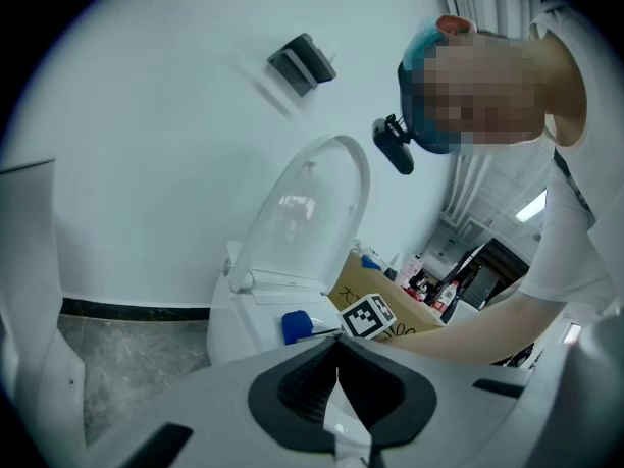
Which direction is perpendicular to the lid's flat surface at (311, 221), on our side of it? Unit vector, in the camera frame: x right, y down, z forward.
[0.63, 0.32, -0.71]

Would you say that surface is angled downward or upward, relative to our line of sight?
downward

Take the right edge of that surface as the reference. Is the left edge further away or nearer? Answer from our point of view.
nearer

